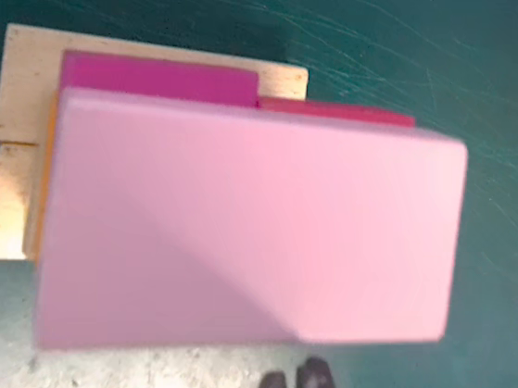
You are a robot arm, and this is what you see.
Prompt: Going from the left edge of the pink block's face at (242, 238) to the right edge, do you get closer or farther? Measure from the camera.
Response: farther

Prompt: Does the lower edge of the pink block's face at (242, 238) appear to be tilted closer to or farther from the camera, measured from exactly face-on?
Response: farther

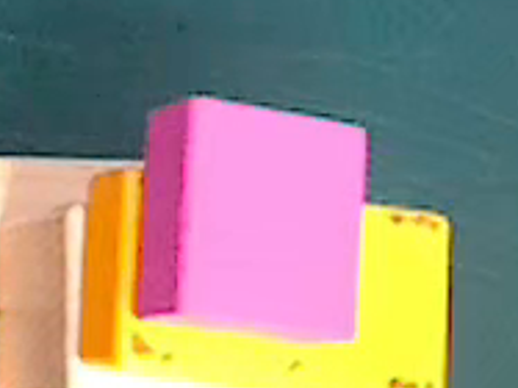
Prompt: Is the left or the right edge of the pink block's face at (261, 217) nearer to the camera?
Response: left

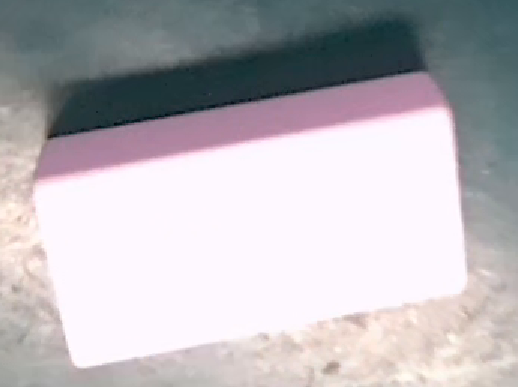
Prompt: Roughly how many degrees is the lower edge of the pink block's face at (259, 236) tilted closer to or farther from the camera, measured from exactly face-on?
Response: 28° farther

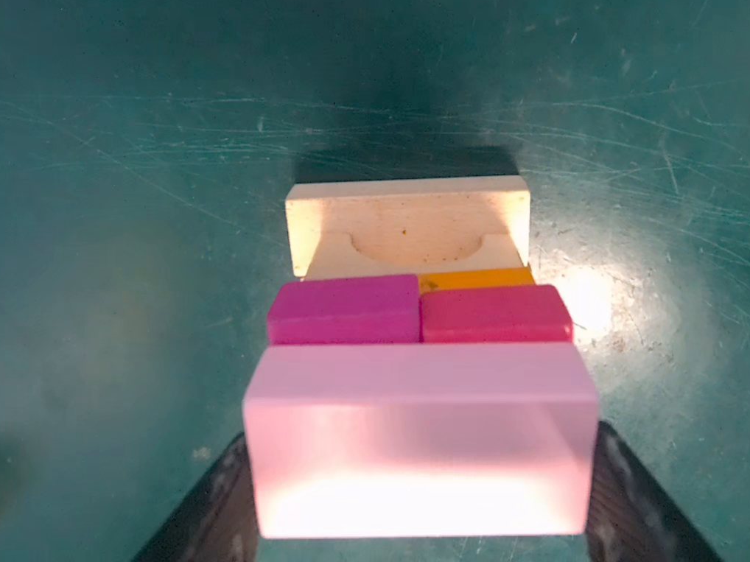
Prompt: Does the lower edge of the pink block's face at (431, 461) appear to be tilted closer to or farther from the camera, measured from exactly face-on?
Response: farther

